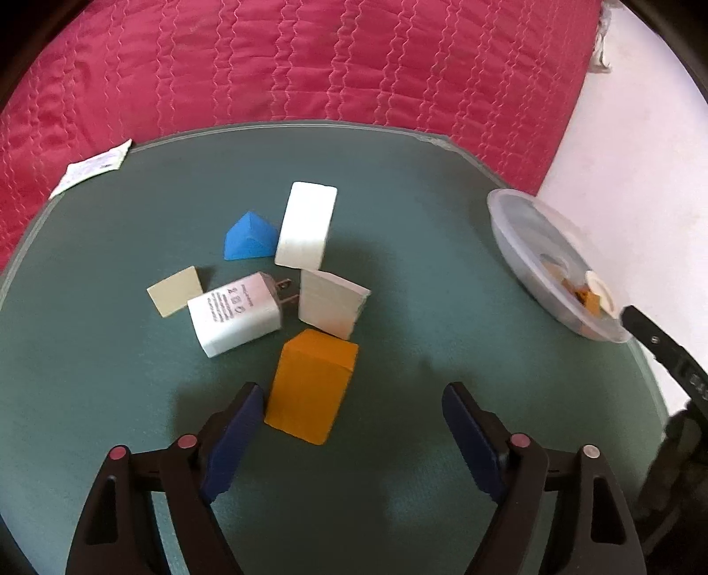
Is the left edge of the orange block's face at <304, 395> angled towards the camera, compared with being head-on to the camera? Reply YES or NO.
NO
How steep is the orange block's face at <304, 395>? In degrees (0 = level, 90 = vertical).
44 deg
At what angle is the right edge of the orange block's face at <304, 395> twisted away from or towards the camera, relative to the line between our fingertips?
5 deg towards
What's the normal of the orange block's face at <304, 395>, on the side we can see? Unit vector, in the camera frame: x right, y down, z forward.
x=-0.09, y=-0.01, z=-1.00
